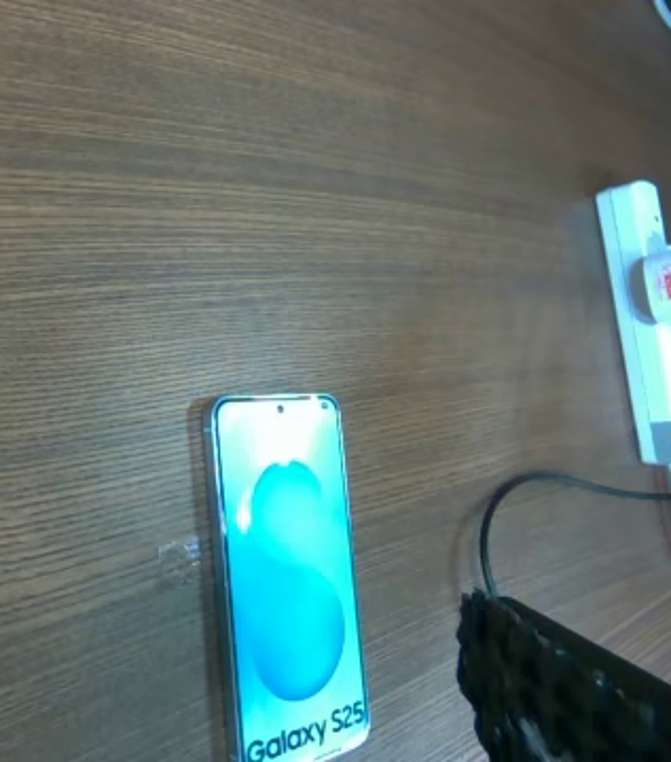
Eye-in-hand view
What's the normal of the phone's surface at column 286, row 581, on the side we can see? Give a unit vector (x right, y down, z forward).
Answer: [0.72, -0.14, -0.68]
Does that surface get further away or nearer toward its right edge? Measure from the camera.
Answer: further away
